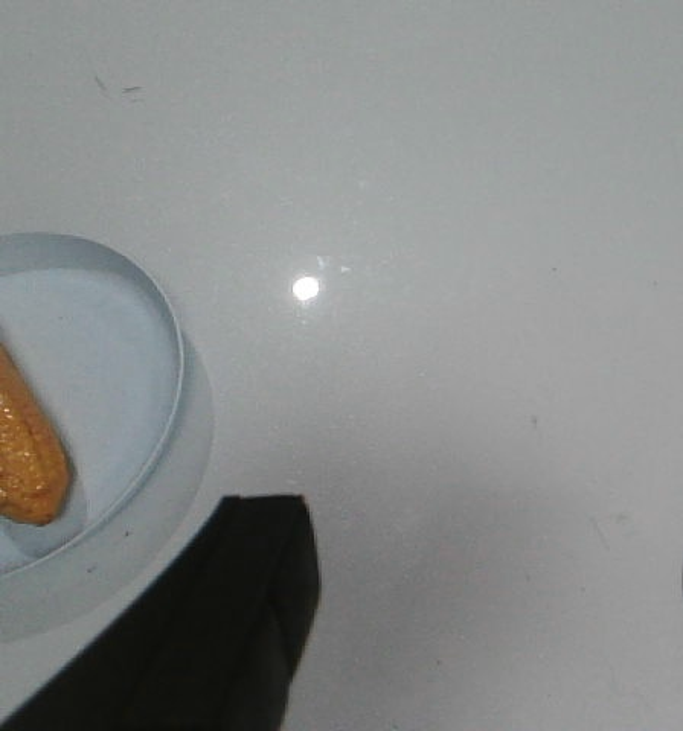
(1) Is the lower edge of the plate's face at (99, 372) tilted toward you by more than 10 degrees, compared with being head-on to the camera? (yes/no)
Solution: Yes.
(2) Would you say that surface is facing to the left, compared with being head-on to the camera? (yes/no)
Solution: Yes.
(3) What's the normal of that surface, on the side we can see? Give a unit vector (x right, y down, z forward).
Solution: (-0.17, -0.41, -0.90)
